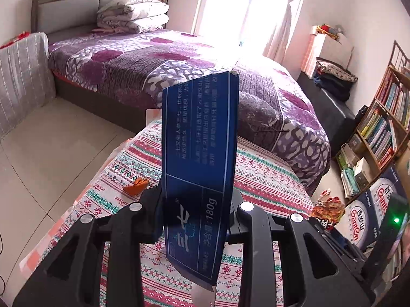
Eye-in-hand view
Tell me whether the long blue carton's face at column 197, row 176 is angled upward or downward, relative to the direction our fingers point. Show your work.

Normal (right, down, forward): [-0.56, 0.12, -0.82]
Fingers: [-0.09, -0.37, 0.92]
Result: Up

